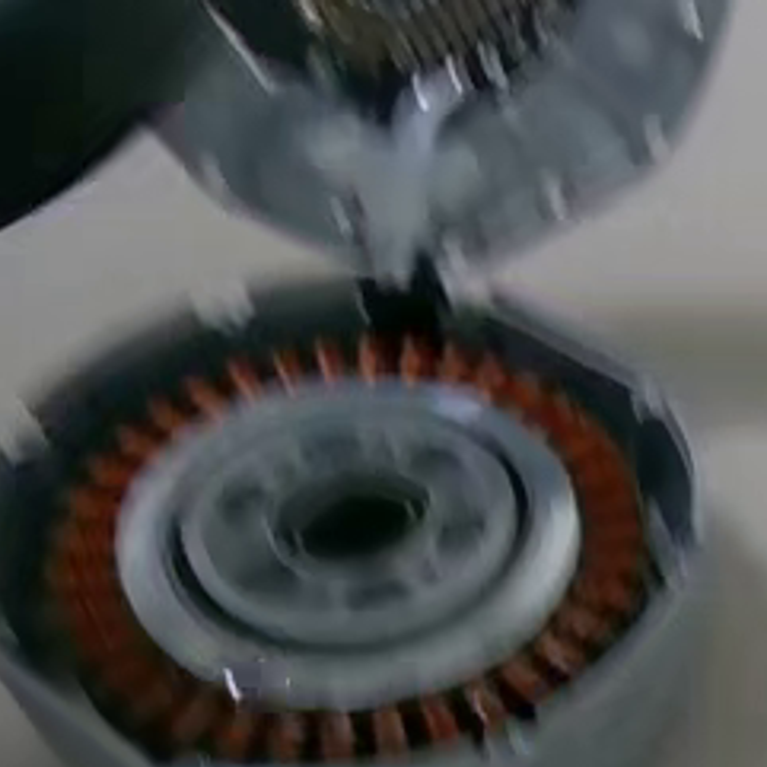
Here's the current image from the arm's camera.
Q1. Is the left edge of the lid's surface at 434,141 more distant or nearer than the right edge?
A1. more distant

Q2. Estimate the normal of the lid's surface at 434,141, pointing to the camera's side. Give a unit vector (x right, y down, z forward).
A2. (-0.30, 0.09, -0.95)

